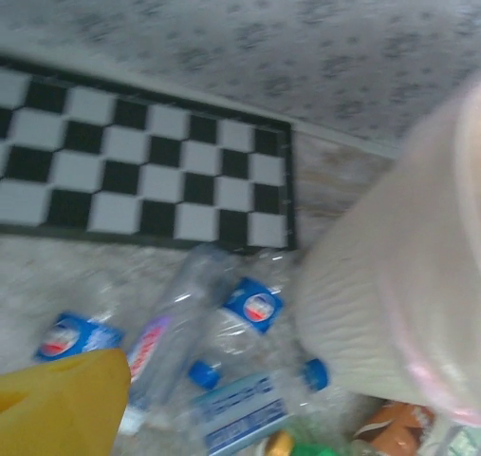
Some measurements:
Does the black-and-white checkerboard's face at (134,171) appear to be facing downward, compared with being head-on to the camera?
no

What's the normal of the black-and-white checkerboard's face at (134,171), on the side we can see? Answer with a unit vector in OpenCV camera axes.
(0.26, -0.34, -0.90)

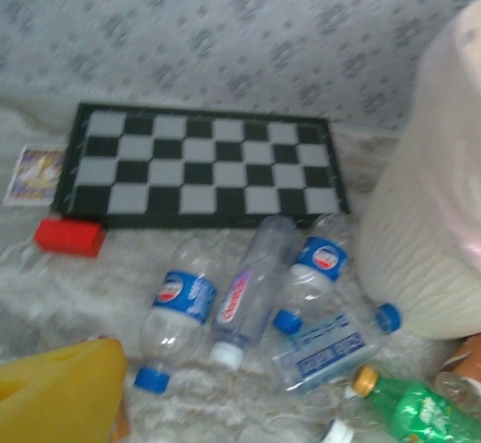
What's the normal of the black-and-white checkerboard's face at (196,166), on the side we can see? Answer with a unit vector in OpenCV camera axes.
(0.08, -0.52, -0.85)

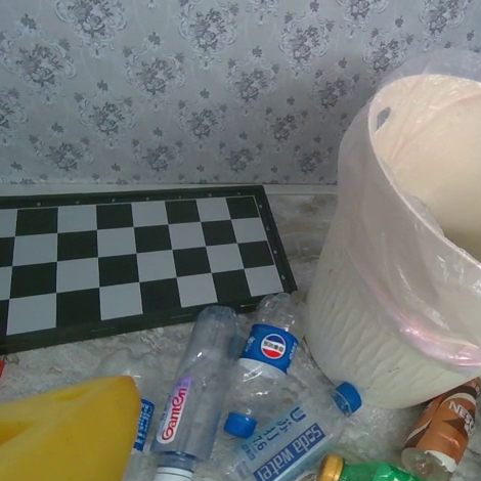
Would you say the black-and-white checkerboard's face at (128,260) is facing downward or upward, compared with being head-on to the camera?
up

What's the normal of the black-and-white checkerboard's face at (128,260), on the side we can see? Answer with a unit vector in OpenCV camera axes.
(0.12, -0.60, -0.79)

